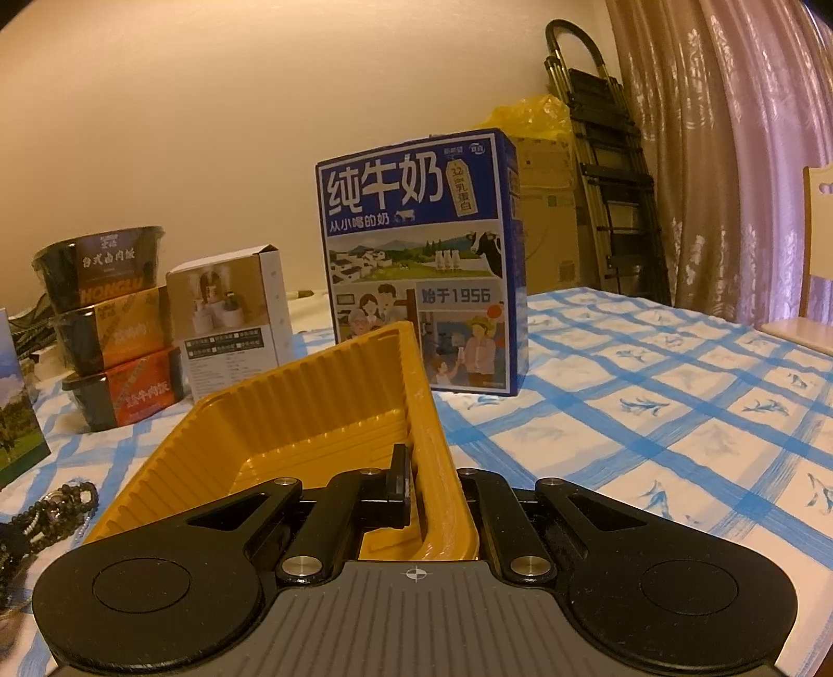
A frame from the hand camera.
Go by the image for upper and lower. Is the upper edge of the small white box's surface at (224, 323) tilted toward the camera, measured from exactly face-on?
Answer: Yes.
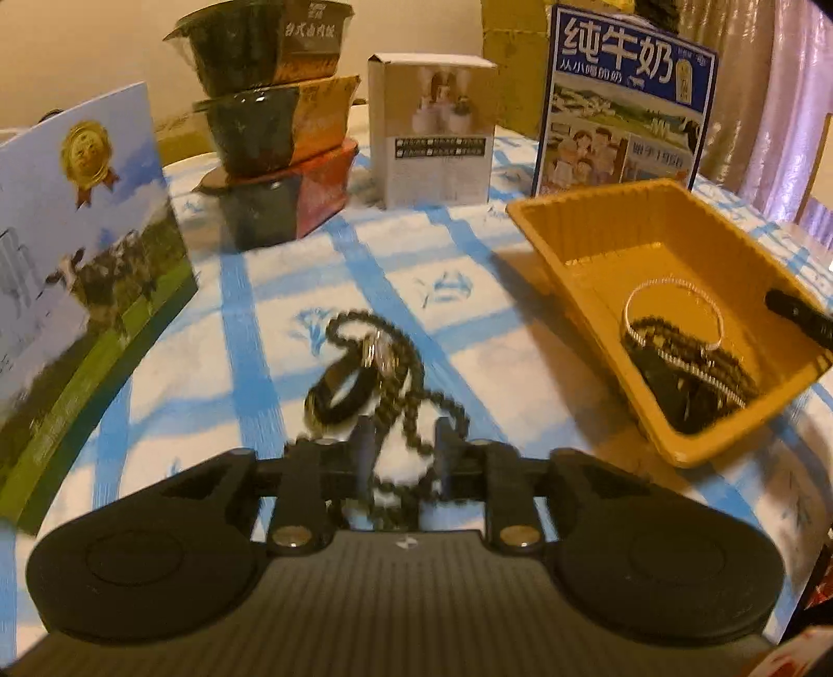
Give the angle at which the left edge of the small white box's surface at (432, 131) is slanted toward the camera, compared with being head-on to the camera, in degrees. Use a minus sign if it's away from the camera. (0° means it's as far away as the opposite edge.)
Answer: 15
